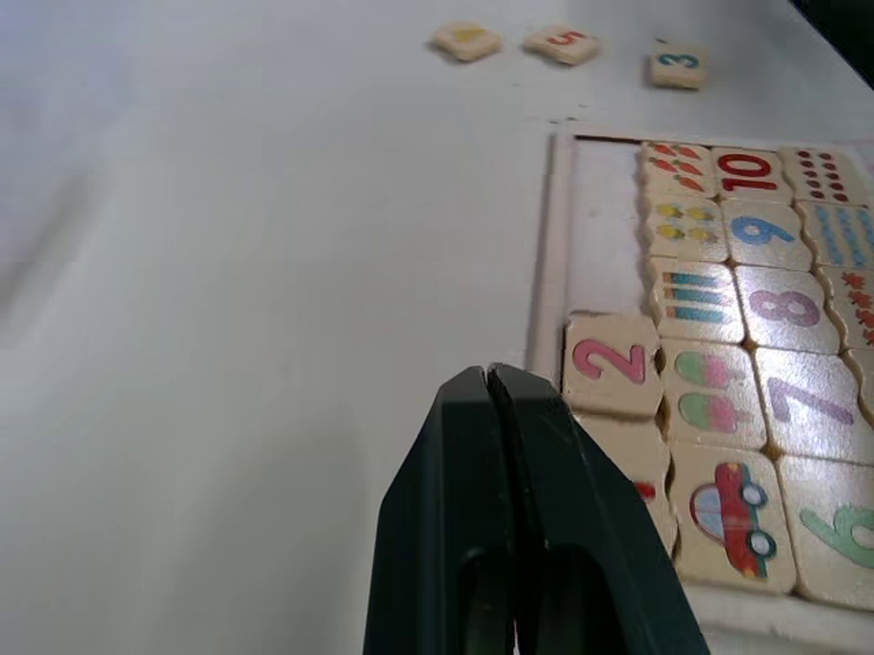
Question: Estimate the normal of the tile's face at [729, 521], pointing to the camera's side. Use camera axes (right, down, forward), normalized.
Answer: x=-0.04, y=-0.62, z=-0.78

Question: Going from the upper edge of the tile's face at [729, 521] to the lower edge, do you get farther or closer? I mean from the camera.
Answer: Closer.

